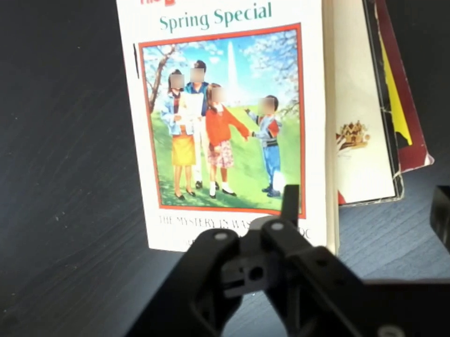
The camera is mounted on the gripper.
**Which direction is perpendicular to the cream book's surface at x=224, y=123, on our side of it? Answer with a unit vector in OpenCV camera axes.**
(-0.43, 0.14, -0.89)

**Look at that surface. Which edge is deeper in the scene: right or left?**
left

